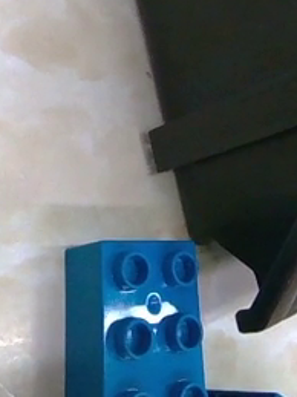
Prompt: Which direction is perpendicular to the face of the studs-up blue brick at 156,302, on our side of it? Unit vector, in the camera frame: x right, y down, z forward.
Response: (0.57, -0.14, -0.81)

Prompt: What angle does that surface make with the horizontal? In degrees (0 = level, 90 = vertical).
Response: 2°

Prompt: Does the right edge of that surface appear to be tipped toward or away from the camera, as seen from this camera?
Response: away from the camera

